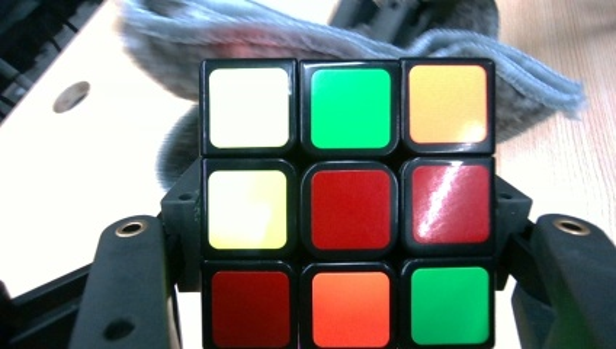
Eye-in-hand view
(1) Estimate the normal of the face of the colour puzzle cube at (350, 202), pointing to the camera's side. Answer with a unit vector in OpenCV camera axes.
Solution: x=-0.03, y=0.03, z=-1.00
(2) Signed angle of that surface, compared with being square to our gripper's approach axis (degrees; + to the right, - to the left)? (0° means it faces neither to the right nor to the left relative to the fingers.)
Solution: -2
